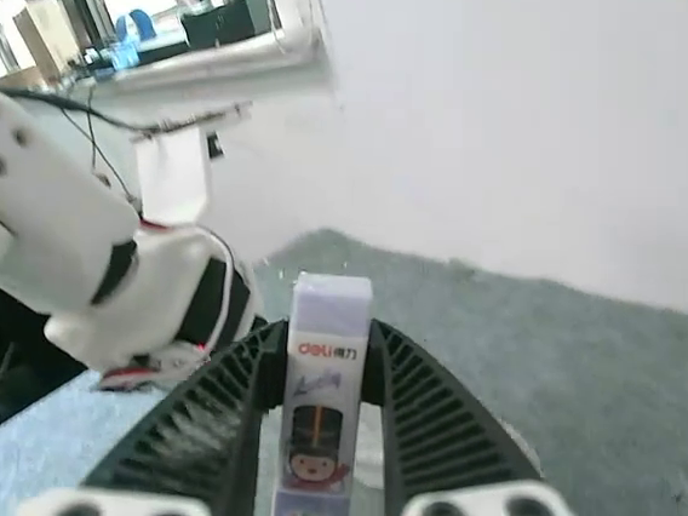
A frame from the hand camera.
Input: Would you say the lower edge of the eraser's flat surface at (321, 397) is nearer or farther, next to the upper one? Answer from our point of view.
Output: Farther
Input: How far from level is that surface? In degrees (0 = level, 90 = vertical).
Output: 72 degrees
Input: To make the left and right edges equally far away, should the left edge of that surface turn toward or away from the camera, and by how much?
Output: Turn it toward the camera by 3 degrees
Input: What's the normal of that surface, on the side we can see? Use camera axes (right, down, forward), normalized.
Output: (-0.02, 0.18, -0.98)
